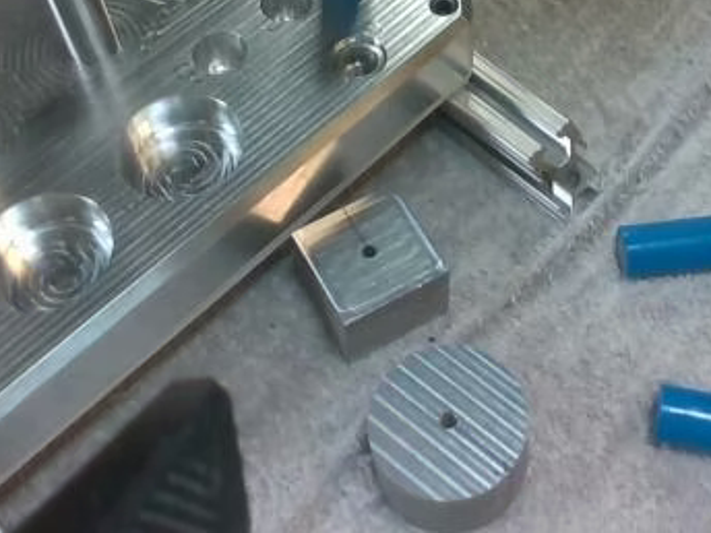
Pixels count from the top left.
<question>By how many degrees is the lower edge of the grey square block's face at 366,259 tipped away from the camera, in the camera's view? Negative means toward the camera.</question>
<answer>-27</answer>
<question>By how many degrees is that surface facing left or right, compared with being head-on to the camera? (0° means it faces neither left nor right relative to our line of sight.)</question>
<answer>5° left.</answer>
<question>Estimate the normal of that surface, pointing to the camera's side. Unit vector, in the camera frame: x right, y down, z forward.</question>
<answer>[-0.08, -0.45, -0.89]</answer>
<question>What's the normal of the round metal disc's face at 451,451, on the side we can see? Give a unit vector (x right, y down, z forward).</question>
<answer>[-0.11, -0.44, -0.89]</answer>
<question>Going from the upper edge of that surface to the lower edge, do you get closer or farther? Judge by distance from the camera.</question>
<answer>Closer.</answer>
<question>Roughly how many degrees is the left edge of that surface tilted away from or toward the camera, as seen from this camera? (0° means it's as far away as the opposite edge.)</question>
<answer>3° away from the camera.</answer>
